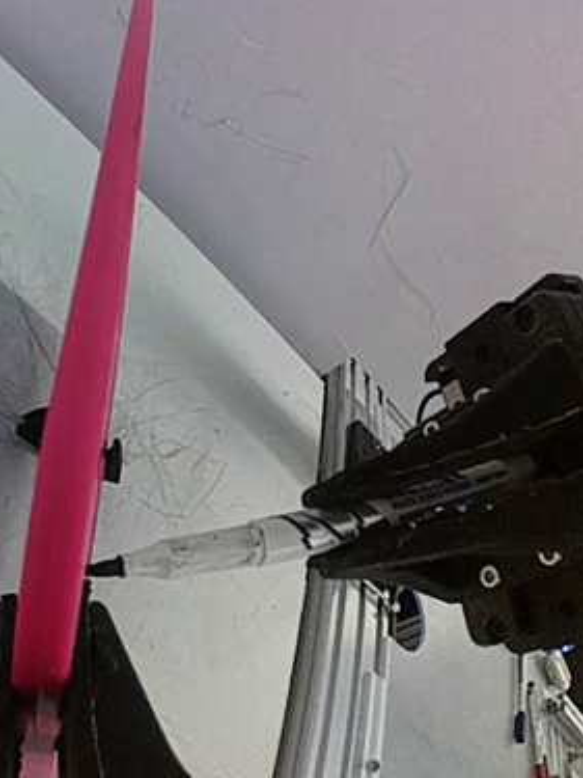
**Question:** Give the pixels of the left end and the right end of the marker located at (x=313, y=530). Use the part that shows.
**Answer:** (x=88, y=577) and (x=533, y=462)

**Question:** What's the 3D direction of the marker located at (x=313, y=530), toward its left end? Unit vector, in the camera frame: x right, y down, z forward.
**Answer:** [-0.88, 0.14, -0.46]

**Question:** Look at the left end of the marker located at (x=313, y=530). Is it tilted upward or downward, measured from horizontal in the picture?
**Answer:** Down

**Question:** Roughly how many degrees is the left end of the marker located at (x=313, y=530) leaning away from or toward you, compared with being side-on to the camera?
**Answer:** 30 degrees toward

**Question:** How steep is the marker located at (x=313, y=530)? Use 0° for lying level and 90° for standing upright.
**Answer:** 34 degrees

